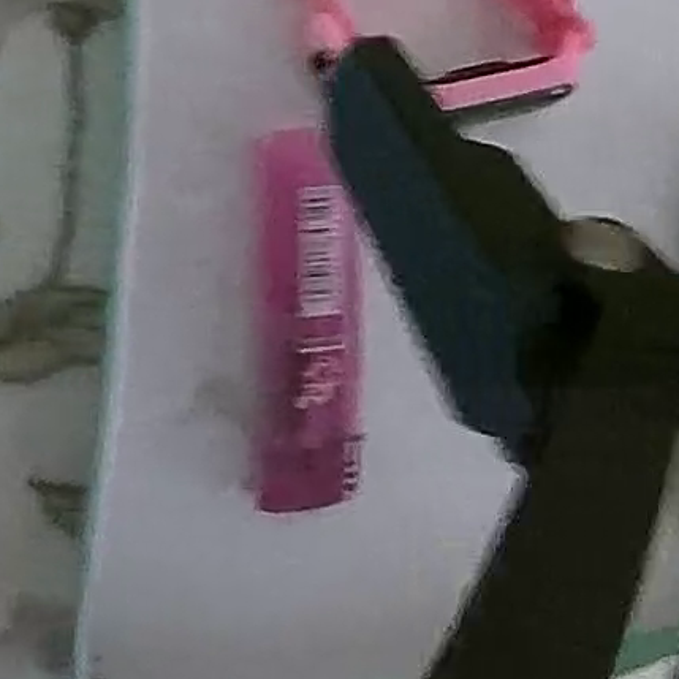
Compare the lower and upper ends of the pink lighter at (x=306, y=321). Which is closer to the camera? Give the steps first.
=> Ends: upper (x=300, y=128); lower (x=303, y=511)
Axis, lower to upper (right, down, forward): [-0.04, -0.99, -0.16]
Result: The upper end
